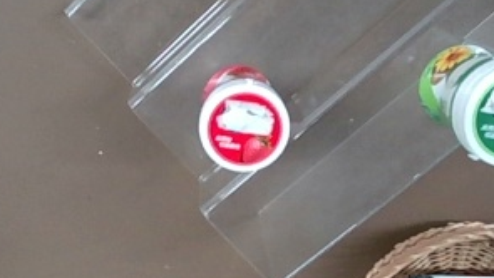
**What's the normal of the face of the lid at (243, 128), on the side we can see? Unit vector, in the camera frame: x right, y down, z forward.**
[0.09, 0.27, -0.96]

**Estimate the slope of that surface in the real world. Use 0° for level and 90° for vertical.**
2°

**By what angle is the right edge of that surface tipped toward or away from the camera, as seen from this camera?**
5° away

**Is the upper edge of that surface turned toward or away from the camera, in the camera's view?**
toward

